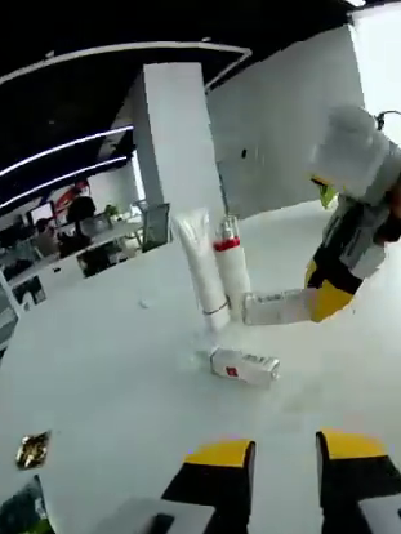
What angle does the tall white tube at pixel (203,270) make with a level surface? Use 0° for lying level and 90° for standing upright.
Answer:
88 degrees
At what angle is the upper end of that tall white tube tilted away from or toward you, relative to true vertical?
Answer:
Away by 2 degrees
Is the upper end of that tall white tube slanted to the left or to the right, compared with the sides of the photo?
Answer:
Left
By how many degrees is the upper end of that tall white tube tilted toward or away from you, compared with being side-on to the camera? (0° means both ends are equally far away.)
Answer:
Toward by 17 degrees
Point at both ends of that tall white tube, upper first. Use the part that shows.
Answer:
(188,211) and (221,329)
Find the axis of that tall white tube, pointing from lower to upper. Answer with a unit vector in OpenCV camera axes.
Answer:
[-0.27, -0.93, -0.26]
